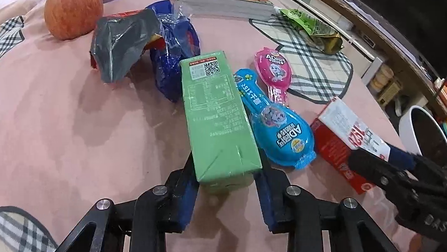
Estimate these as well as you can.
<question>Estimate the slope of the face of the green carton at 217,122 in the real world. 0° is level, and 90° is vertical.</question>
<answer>17 degrees</answer>
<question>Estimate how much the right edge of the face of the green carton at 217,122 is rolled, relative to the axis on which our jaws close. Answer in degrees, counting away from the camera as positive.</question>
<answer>-5</answer>
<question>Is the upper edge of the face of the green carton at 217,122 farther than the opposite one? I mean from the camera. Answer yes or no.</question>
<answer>Yes</answer>
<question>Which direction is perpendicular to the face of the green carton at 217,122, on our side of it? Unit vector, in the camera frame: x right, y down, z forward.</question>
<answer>[-0.08, -0.42, -0.90]</answer>
